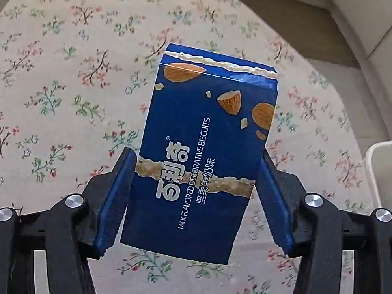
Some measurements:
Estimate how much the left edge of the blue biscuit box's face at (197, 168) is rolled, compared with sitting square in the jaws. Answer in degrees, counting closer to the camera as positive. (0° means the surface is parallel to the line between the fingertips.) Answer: -1
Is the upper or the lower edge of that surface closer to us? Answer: upper
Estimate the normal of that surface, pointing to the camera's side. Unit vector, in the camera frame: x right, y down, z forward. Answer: x=-0.01, y=0.18, z=-0.98
